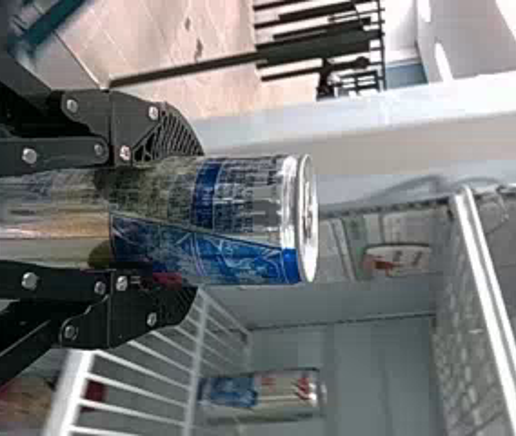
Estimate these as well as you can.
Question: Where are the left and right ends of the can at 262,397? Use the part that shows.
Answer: 197,403 and 324,391

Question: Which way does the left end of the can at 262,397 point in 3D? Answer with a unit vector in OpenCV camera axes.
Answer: x=-0.96, y=0.14, z=0.25

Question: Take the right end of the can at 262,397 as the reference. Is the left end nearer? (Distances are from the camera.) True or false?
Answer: false

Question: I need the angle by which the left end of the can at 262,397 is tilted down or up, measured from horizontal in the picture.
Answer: 6° down

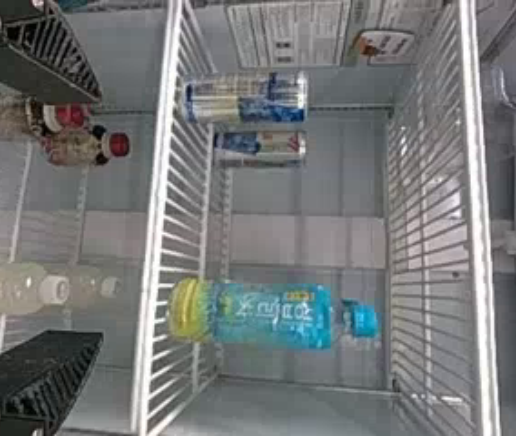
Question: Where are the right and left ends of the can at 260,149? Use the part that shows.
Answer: 306,148 and 215,150

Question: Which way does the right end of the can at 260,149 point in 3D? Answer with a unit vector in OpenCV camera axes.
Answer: x=1.00, y=0.01, z=-0.09

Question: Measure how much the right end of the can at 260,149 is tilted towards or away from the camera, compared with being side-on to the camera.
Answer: 5° towards

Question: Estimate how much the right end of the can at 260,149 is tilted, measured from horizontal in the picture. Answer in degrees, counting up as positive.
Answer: 1

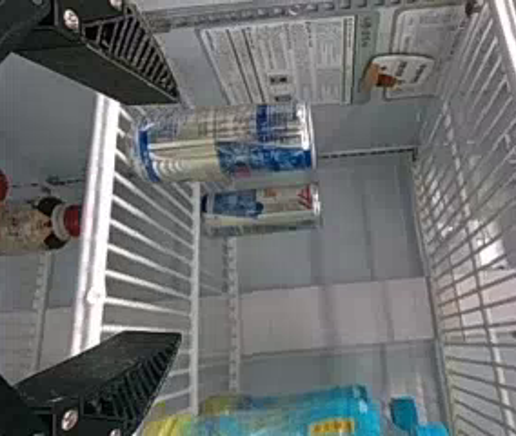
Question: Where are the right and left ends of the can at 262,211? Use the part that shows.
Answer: 319,205 and 203,218

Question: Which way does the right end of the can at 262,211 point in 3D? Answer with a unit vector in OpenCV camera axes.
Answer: x=0.98, y=-0.11, z=-0.14

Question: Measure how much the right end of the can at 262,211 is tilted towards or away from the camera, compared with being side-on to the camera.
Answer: 8° towards

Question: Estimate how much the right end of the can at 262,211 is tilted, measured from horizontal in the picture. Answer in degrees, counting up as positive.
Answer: 6

